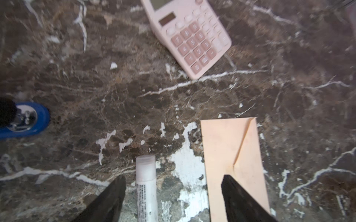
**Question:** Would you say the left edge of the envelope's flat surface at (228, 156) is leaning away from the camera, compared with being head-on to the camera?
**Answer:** No.

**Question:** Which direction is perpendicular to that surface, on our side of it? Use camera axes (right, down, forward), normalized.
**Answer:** (0.25, -0.20, -0.95)

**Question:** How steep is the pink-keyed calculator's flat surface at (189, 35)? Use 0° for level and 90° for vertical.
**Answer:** 8 degrees.

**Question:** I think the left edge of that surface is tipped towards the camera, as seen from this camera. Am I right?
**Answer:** Yes.

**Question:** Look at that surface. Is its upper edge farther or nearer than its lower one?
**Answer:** Farther.

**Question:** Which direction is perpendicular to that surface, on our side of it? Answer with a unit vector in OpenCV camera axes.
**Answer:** (0.38, -0.08, -0.92)

